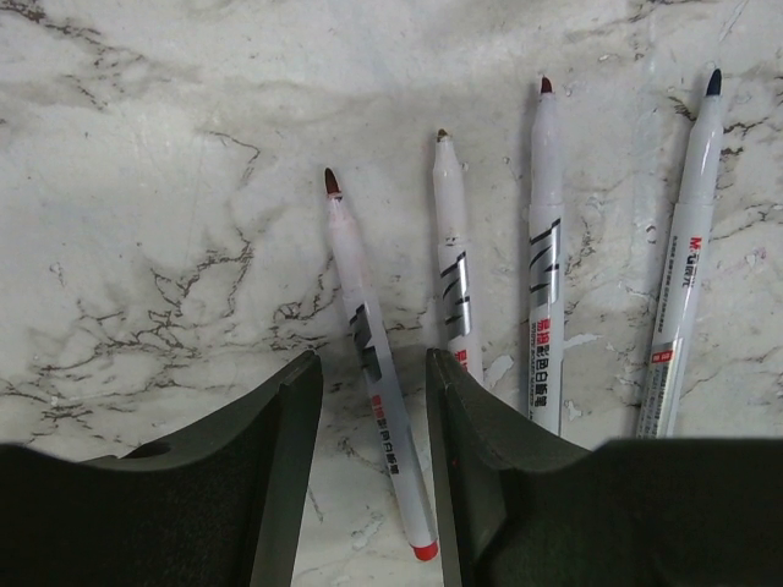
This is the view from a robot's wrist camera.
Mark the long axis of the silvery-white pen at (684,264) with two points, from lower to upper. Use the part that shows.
(654,441) and (717,70)
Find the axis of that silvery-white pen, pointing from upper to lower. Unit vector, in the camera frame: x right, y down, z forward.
x=0.00, y=0.97, z=0.25
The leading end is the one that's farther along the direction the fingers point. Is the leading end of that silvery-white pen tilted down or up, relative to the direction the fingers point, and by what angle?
55° up
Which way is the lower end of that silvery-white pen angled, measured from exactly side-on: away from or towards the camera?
away
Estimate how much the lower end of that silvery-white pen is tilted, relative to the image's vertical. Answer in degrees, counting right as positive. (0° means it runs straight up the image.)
-10
